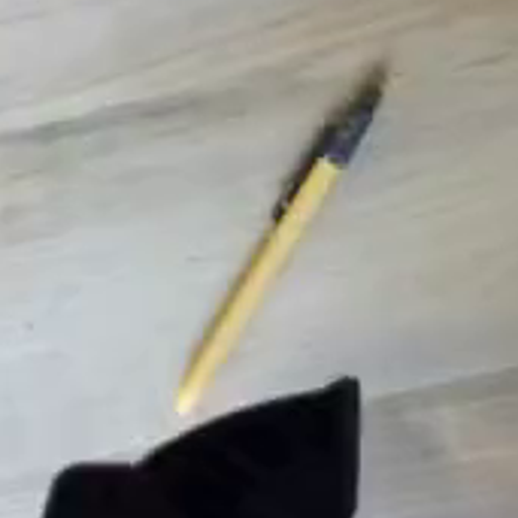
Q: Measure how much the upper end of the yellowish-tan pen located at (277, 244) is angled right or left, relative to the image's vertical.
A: 31 deg right
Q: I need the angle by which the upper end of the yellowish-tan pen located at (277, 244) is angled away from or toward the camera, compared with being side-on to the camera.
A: 2 deg away
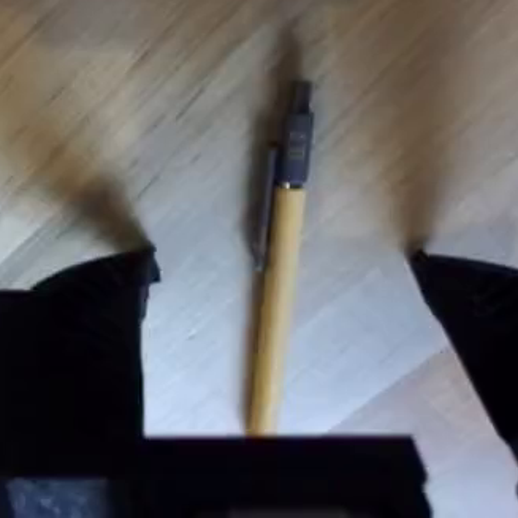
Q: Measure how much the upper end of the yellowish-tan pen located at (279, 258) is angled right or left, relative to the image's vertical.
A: 6 deg right
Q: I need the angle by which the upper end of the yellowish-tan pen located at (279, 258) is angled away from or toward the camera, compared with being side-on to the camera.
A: 24 deg toward
